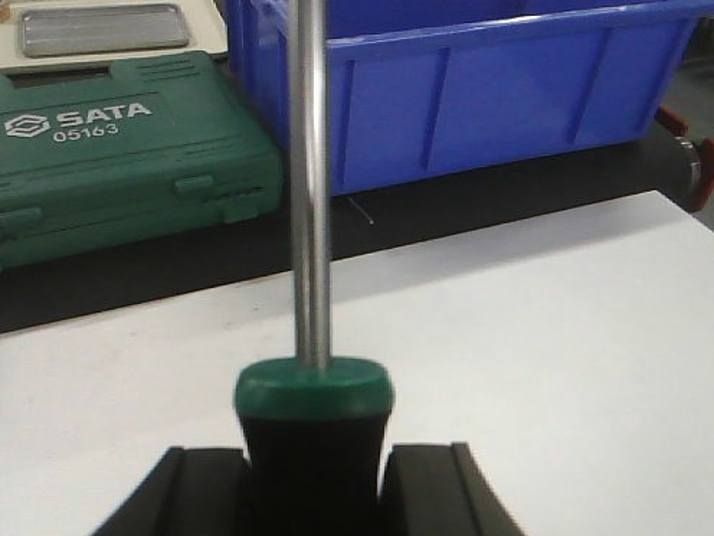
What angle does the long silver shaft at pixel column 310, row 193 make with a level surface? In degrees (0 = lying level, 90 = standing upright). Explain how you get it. Ends: lower column 314, row 368; upper column 306, row 0
Axis, upper to lower (right, down, forward): [0.03, 0.99, -0.13]
Up: [0.07, -0.78, -0.62]
Result: 44 deg
